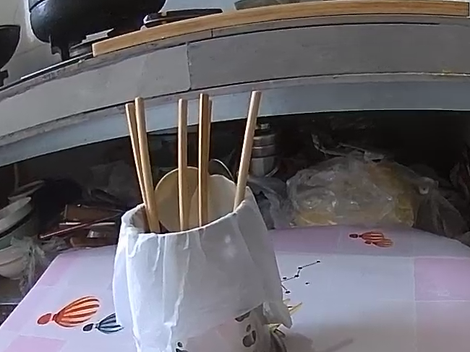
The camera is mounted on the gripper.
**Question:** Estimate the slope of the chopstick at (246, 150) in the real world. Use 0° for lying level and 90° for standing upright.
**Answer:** 69°.

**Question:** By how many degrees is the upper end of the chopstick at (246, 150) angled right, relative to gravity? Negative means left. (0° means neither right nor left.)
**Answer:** 17

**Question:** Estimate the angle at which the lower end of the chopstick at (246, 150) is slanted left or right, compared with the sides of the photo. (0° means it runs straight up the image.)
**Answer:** 9° left.

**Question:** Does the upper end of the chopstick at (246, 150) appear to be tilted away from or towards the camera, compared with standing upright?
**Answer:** Away.

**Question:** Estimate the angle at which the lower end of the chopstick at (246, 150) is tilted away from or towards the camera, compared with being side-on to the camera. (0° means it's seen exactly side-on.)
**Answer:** 0°.

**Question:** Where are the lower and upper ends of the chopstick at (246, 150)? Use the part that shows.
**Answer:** (237, 211) and (257, 90)

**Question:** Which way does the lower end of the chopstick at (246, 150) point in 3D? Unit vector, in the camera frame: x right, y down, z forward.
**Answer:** [-0.13, 0.99, 0.05]

